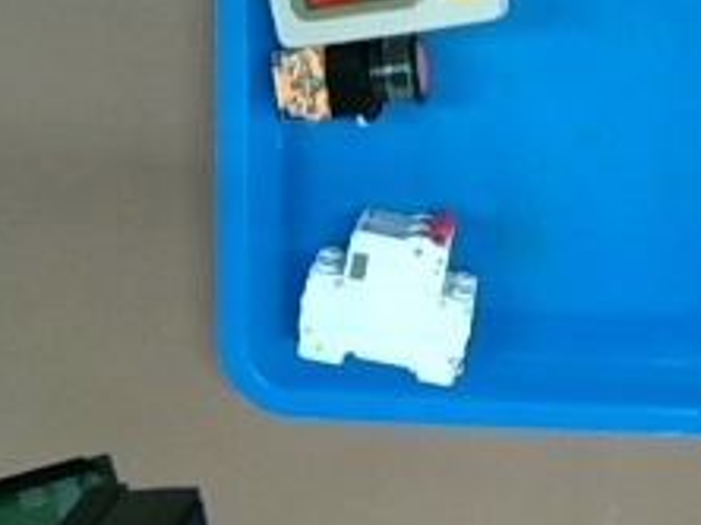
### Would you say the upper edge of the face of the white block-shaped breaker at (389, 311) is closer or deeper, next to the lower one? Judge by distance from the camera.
Closer

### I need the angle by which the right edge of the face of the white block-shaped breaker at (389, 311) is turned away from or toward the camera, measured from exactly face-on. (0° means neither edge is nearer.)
5° toward

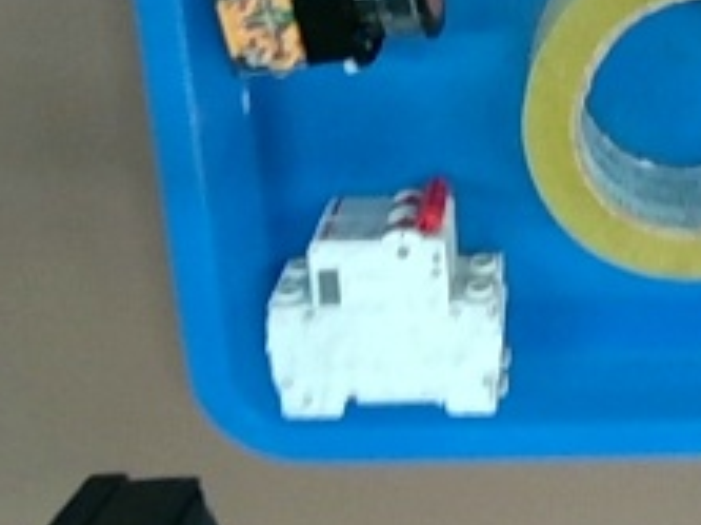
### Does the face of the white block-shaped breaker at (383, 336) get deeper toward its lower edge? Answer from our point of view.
Yes

